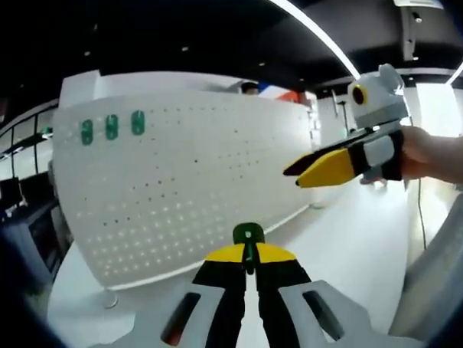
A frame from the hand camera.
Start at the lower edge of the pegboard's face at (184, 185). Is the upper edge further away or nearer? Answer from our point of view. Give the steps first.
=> Normal (right, down, forward): (0.53, 0.07, -0.84)
Result: nearer
